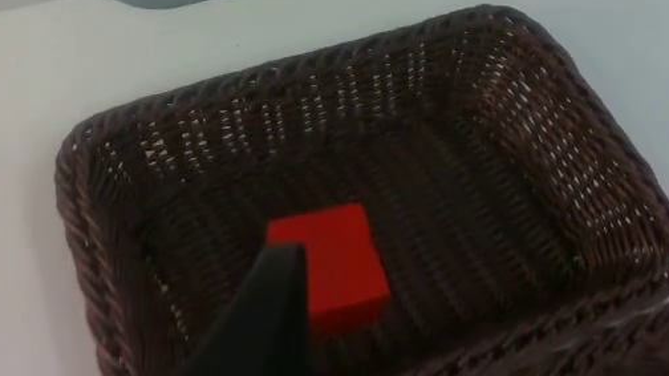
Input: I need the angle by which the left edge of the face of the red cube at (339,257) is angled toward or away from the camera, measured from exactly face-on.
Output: 7 degrees toward the camera
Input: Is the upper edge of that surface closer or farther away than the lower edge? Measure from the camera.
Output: farther away
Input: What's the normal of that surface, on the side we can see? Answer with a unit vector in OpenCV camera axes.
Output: x=0.12, y=-0.41, z=-0.90
